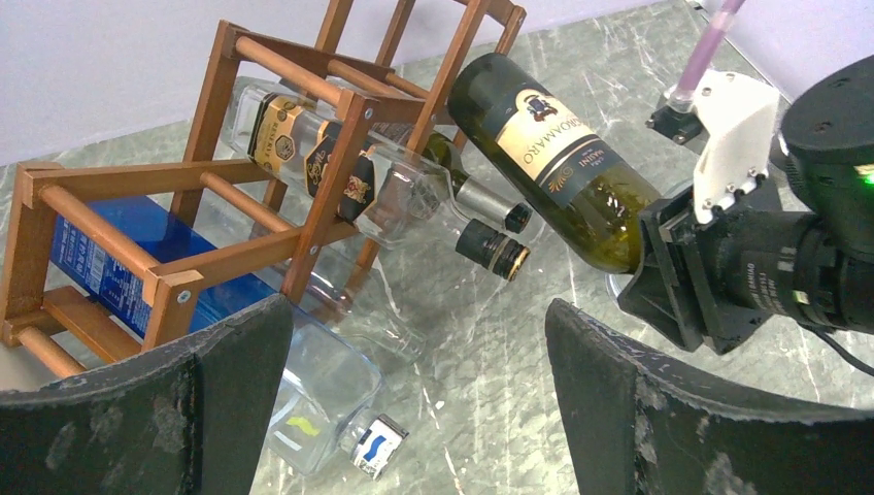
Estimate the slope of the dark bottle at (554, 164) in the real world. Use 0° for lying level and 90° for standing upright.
4 deg
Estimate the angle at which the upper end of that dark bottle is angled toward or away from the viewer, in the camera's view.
18 deg away from the viewer
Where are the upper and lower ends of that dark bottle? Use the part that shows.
(466, 68) and (644, 263)
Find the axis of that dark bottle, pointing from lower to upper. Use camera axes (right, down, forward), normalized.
x=-0.57, y=-0.76, z=0.31
